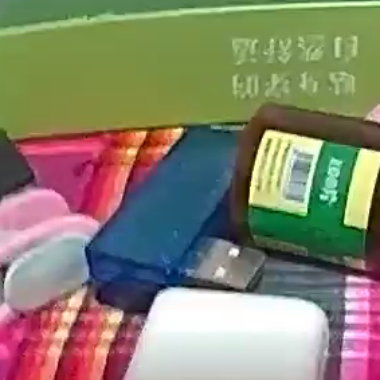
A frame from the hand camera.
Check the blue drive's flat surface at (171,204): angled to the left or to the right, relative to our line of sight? To the left
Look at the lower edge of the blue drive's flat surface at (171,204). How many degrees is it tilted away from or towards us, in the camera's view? Towards us by 53 deg
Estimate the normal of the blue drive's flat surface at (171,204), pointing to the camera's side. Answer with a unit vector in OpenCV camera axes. (-0.10, -0.80, -0.59)
